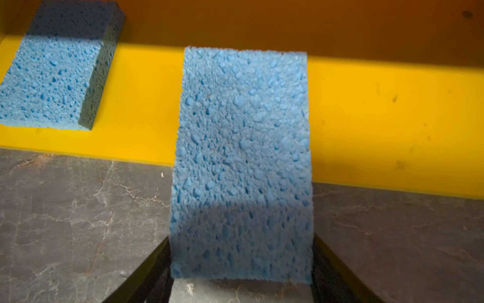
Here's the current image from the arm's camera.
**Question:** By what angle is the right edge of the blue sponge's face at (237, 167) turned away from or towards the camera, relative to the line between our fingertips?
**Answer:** towards by 1°

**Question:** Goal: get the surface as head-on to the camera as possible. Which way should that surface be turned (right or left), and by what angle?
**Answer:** 0°

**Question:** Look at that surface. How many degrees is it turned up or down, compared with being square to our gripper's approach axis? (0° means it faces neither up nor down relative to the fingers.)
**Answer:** up by 39°

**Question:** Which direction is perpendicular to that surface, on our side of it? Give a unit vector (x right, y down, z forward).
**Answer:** [0.02, -0.19, -0.98]

